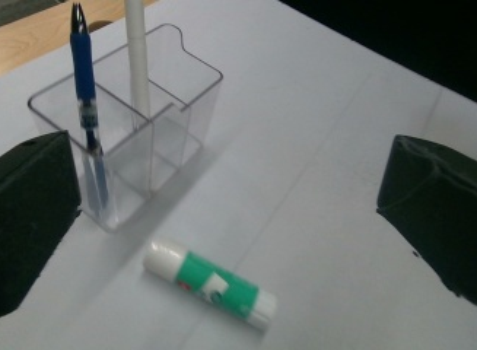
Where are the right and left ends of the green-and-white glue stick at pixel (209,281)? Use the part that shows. (274,314) and (147,249)
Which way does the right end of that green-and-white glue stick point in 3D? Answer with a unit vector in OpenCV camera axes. x=0.91, y=0.42, z=-0.03
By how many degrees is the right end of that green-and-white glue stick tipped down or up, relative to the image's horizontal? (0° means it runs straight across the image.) 27° down
